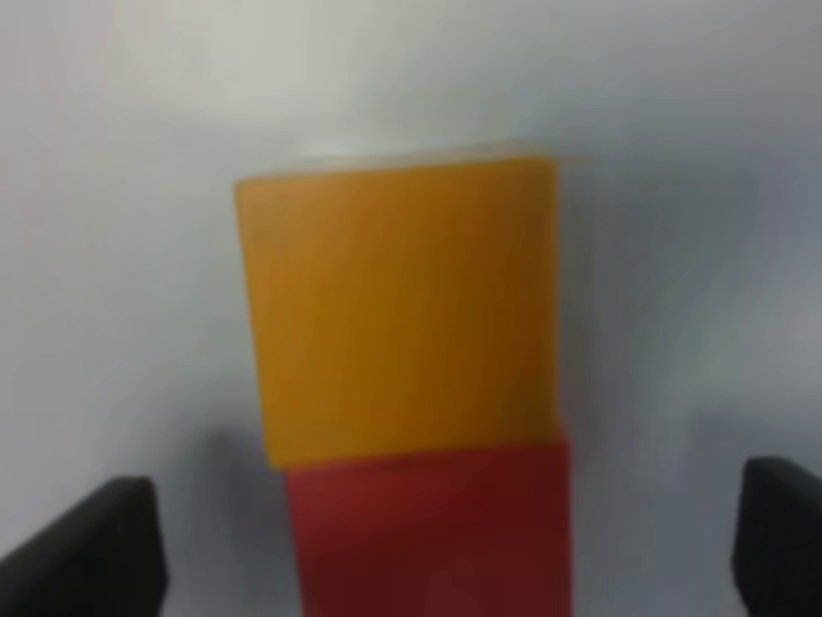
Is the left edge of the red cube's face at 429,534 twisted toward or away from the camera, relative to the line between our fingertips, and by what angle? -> 1 degree toward the camera.
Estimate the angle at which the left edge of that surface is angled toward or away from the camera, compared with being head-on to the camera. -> 5 degrees toward the camera.
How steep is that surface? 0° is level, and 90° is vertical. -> 2 degrees.
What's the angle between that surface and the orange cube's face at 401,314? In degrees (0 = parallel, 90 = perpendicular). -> 1 degree.
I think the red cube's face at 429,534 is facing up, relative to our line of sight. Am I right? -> No.
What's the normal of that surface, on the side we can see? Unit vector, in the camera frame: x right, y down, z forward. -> x=0.05, y=0.28, z=-0.96
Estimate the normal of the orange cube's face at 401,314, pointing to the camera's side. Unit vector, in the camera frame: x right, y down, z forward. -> x=0.05, y=0.26, z=-0.96
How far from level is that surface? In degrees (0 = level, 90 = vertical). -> 1 degree.
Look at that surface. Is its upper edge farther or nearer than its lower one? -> Nearer.
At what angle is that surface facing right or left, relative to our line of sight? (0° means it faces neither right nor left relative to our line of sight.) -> 2 degrees right.
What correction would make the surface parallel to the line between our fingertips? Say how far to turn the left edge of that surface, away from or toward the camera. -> Turn it 1 degree away from the camera.
